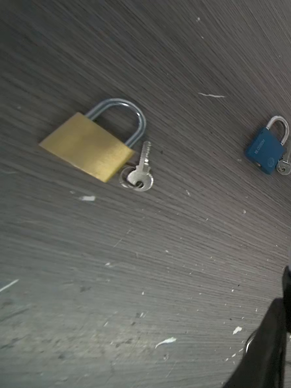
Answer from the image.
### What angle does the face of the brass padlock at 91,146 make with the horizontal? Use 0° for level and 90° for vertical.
1°

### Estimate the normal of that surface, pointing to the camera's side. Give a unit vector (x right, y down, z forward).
[0.20, 0.17, -0.97]

